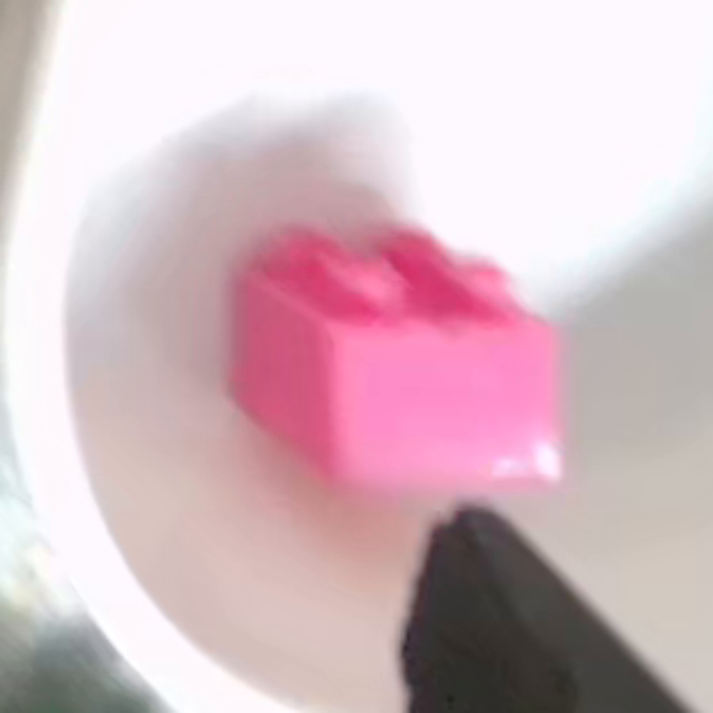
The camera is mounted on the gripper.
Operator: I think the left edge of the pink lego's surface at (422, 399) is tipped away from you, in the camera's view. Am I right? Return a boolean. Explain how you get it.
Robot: Normal (right, down, forward): [0.44, 0.30, -0.84]
Result: false
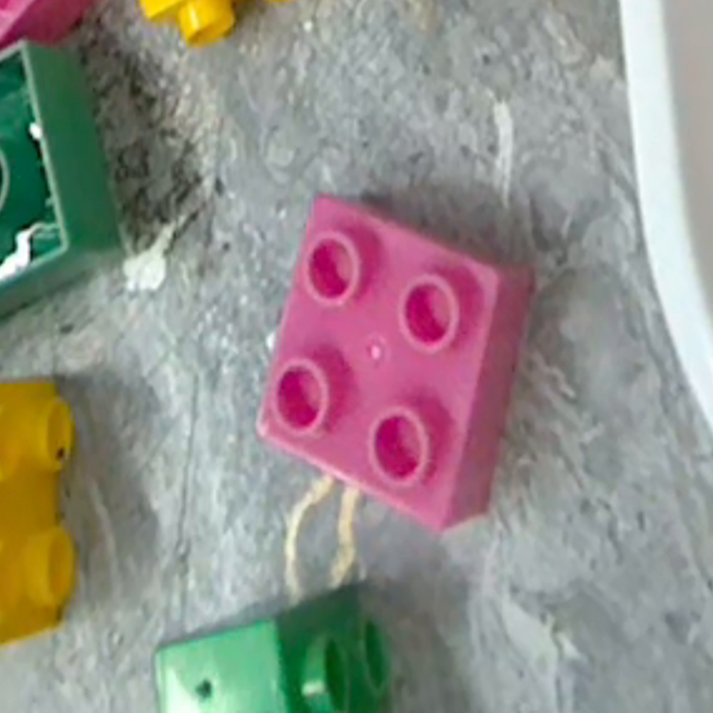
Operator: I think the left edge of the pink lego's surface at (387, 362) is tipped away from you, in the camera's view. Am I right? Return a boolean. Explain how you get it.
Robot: Normal (right, down, forward): [-0.35, 0.01, -0.94]
Result: true
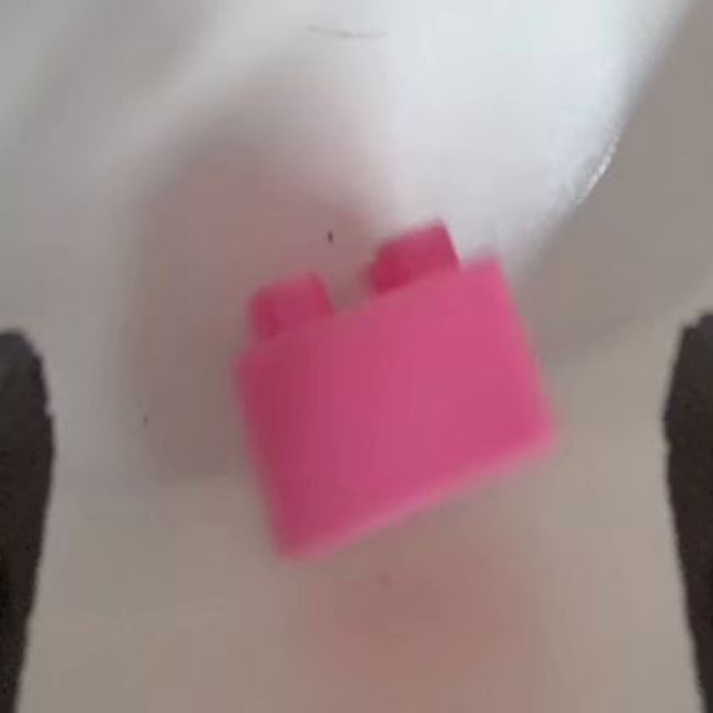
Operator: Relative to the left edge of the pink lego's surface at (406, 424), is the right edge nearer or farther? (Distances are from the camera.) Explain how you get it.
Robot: Normal (right, down, forward): [0.25, 0.34, -0.91]
Result: farther
